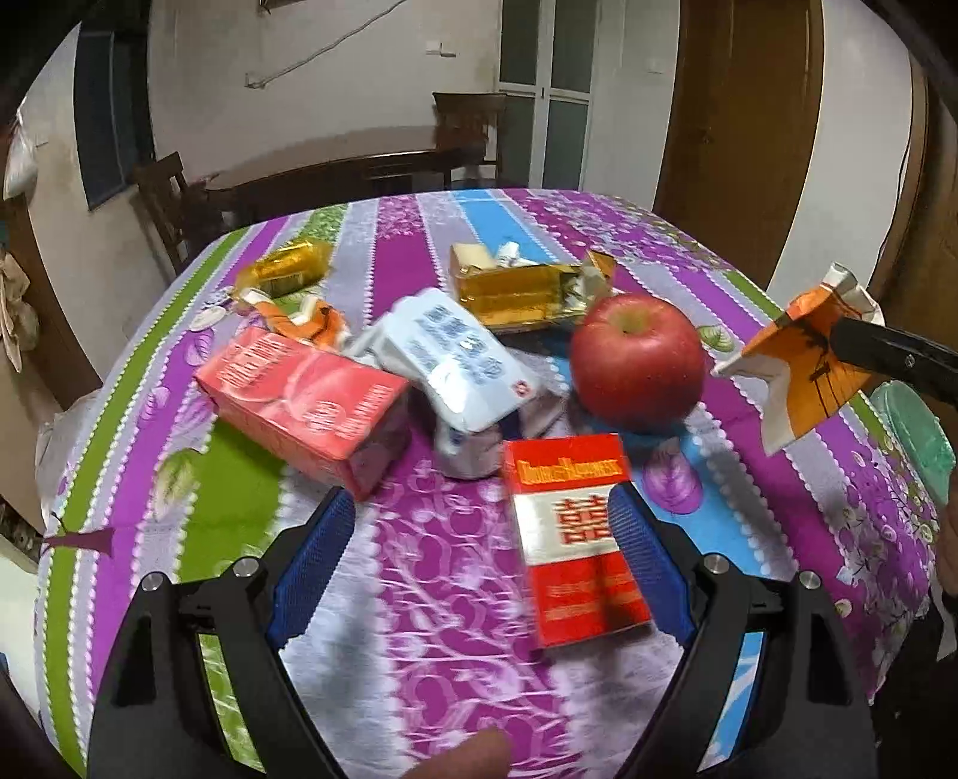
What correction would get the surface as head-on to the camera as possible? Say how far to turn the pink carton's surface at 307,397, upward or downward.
turn it 46 degrees down

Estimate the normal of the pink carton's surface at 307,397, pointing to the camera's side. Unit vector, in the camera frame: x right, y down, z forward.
[0.02, -0.71, -0.71]

